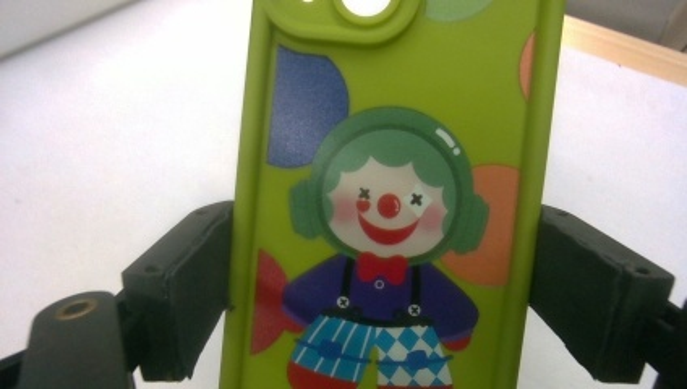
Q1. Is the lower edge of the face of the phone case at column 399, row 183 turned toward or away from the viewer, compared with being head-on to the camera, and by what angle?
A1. 0°

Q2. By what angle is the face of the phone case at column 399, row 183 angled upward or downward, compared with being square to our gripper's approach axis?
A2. up by 16°

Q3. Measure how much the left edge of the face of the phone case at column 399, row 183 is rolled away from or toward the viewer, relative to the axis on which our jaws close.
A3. away by 3°

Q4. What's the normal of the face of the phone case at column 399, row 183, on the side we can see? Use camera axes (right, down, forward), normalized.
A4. x=-0.05, y=0.03, z=-1.00

